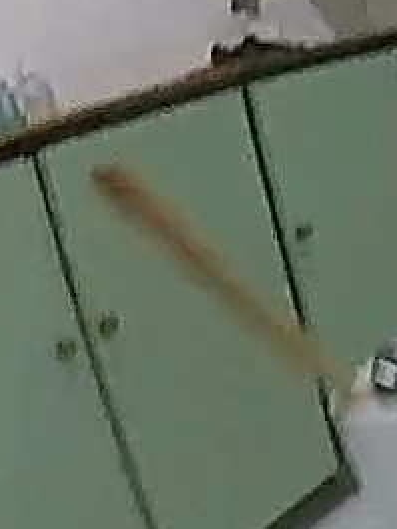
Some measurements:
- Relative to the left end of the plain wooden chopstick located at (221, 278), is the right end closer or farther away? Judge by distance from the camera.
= farther away
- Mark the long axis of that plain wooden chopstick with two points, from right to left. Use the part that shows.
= (346, 391) and (98, 166)
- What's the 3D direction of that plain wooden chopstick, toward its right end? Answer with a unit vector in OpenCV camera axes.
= x=0.73, y=0.66, z=0.16
